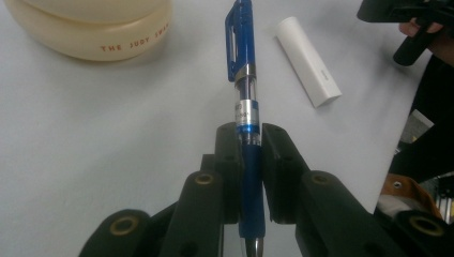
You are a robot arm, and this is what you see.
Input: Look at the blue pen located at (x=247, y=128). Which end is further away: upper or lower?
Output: Upper
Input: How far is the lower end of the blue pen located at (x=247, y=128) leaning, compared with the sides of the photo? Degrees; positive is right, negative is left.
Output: 4
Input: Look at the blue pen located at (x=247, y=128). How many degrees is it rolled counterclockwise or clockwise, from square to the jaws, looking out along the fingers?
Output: Counterclockwise by 3 deg
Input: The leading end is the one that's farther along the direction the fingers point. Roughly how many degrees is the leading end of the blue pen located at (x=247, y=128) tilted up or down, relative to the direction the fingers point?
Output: Up by 56 deg
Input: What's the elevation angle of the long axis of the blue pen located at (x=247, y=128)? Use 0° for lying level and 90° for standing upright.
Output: 8 deg
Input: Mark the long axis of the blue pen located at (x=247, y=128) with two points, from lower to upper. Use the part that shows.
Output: (x=257, y=256) and (x=238, y=0)
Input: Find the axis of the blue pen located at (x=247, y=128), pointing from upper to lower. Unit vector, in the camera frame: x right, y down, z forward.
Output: [0.05, 0.96, -0.29]
